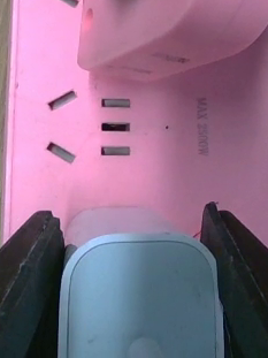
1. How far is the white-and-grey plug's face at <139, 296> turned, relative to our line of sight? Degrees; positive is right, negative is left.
9
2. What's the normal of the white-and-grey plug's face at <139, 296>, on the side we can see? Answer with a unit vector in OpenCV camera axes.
[0.15, -0.05, -0.99]
